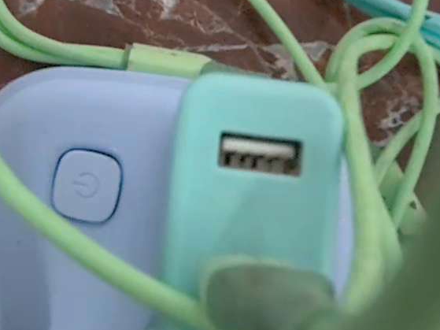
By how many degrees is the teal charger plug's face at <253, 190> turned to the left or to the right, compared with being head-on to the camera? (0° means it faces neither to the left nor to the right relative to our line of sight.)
to the right by 5°
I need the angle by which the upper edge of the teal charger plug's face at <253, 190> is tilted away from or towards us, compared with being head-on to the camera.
away from us by 2°
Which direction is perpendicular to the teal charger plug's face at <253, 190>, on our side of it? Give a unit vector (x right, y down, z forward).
x=0.02, y=-0.07, z=-1.00
